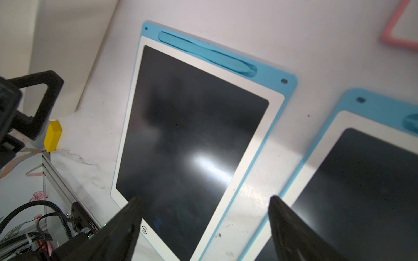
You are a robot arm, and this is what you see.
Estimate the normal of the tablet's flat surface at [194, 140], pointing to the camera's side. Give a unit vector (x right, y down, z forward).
[-0.43, 0.19, -0.89]
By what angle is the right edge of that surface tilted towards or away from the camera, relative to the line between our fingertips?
27 degrees towards the camera.
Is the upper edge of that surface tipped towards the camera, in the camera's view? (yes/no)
Yes.
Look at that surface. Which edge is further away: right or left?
The left edge.
